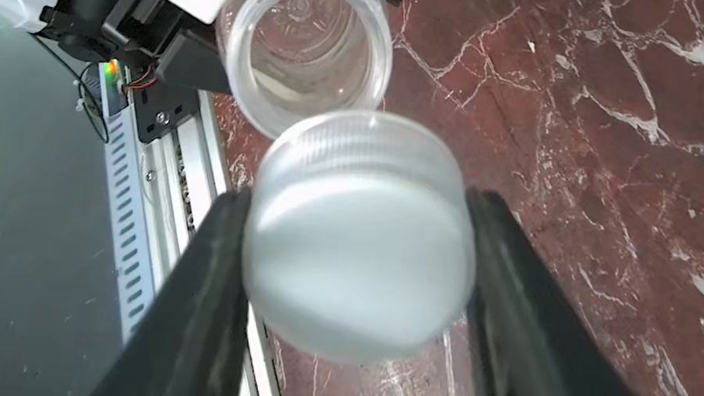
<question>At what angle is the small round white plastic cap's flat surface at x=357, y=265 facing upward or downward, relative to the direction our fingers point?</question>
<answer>19 degrees up</answer>
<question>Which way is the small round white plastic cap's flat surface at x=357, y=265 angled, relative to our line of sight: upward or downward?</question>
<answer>Down</answer>
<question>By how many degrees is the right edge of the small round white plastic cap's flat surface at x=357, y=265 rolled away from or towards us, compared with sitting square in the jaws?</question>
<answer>2 degrees towards</answer>
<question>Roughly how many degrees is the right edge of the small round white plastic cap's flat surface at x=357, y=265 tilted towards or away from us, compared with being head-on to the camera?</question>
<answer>4 degrees towards</answer>
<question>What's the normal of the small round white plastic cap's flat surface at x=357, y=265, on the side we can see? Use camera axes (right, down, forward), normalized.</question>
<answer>[-0.06, 0.55, -0.83]</answer>
